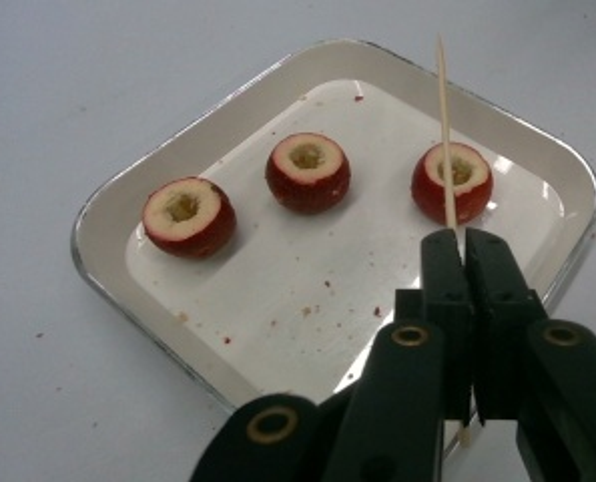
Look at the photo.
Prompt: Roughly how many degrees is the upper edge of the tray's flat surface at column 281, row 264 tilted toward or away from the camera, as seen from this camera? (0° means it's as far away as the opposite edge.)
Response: 29° away

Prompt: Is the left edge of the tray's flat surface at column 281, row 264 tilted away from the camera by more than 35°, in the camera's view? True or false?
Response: false

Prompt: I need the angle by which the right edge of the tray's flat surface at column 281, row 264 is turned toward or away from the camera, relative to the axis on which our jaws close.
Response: 3° away

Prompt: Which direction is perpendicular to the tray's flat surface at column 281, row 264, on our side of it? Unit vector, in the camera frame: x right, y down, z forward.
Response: x=-0.18, y=-0.51, z=-0.84

